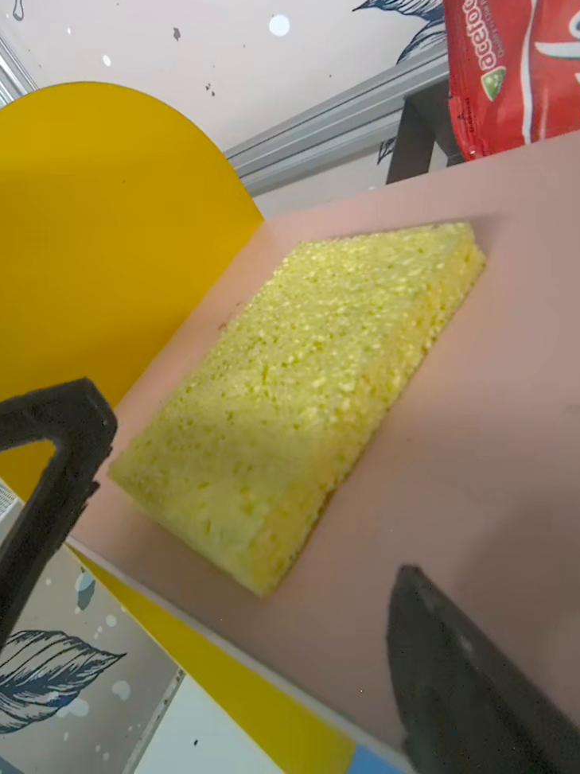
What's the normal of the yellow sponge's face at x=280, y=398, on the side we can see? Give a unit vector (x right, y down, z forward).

[-0.47, -0.68, -0.57]

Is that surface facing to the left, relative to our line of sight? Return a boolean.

True

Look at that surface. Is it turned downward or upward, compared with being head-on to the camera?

Up.

